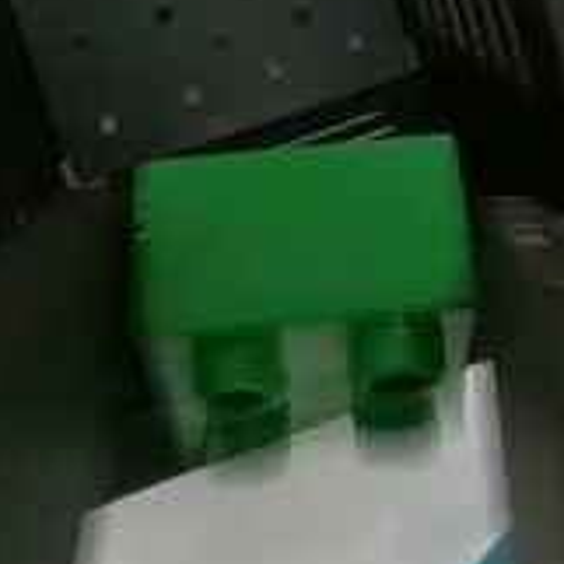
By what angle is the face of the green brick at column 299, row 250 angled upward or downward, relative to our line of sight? Up by 20°
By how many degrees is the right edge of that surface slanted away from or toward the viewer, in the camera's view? Toward by 3°
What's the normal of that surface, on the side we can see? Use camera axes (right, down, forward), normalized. x=-0.05, y=-0.32, z=-0.94
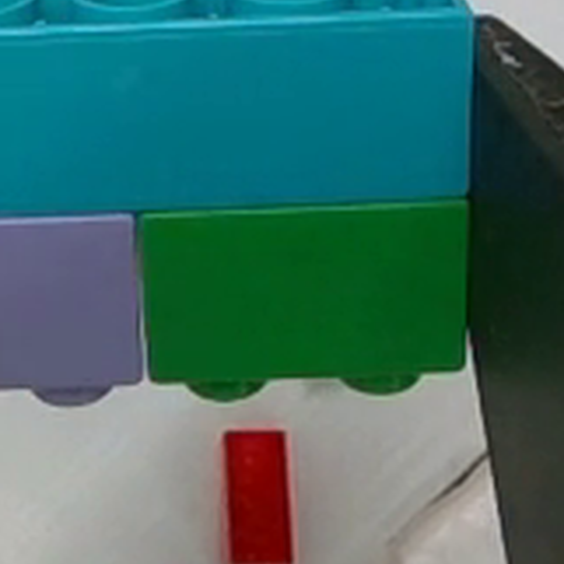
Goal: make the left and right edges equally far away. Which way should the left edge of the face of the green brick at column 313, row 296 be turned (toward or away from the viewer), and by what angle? Turn it away from the viewer by 6°
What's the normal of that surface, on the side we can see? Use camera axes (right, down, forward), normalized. x=0.06, y=0.58, z=-0.81
